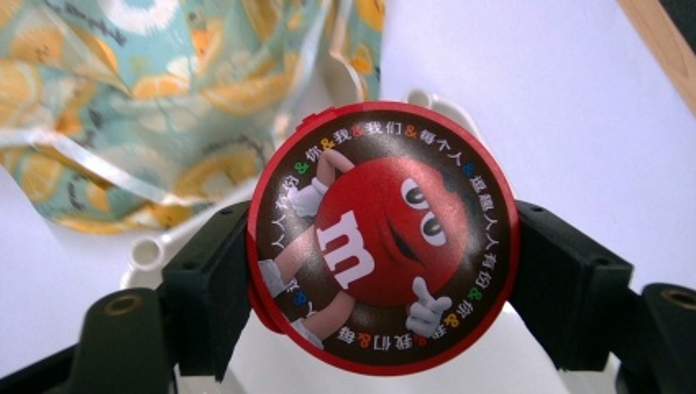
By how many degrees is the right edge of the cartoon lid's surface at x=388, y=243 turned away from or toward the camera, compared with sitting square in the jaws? 0°.
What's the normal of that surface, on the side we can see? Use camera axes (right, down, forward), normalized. x=0.00, y=-0.05, z=-1.00
